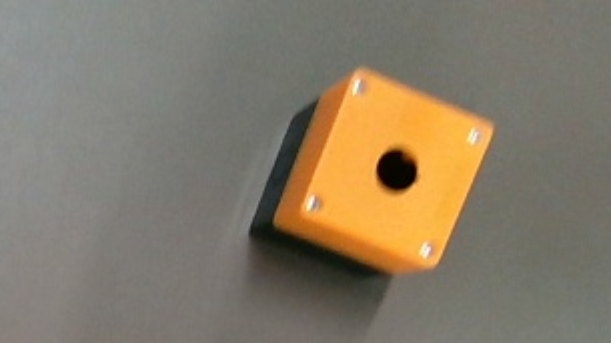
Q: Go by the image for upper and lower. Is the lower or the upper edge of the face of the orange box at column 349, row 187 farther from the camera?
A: Upper.
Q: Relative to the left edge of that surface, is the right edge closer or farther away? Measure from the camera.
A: Farther away.
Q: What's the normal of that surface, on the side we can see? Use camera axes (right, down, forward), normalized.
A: x=0.43, y=-0.21, z=-0.88
